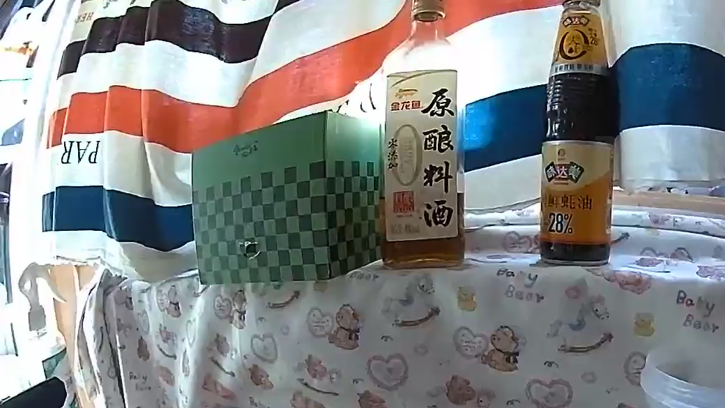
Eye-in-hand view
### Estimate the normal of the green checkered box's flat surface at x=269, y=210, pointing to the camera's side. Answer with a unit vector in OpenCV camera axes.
(-0.49, 0.06, -0.87)

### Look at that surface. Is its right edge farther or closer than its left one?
Closer.

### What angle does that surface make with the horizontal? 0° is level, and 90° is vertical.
86 deg.

